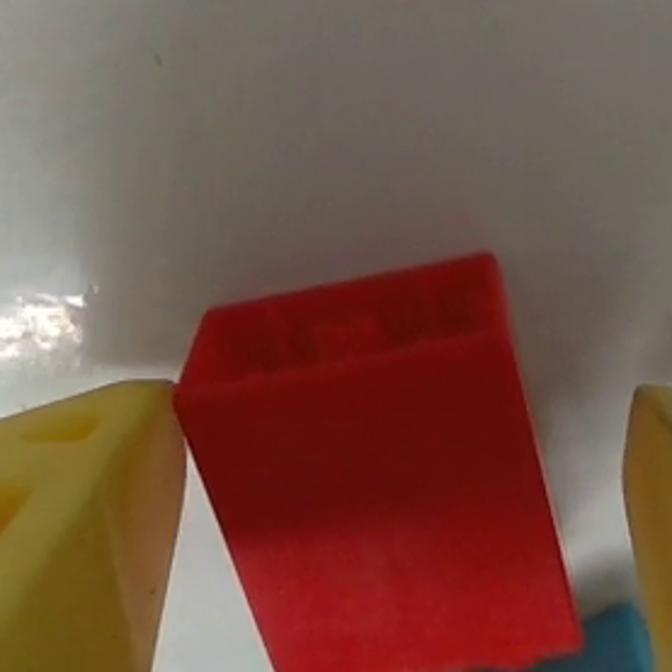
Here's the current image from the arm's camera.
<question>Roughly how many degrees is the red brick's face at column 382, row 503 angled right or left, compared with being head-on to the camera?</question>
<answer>3 degrees left</answer>
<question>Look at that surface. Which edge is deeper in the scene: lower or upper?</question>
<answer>lower</answer>
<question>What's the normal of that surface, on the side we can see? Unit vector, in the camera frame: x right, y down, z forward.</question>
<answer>(-0.08, 0.52, -0.85)</answer>
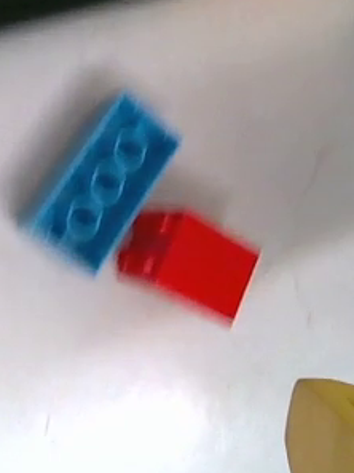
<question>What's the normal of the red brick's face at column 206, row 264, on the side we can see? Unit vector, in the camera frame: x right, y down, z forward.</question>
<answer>(0.50, 0.05, -0.86)</answer>
